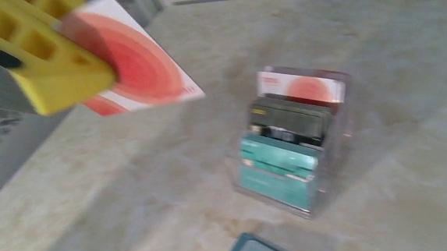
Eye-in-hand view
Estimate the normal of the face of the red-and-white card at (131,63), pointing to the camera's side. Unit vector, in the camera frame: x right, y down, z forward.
x=-0.25, y=0.81, z=-0.52
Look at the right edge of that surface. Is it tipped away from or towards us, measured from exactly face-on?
Towards us
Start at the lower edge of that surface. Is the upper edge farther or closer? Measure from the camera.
Closer
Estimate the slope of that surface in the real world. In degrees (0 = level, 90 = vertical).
84 degrees
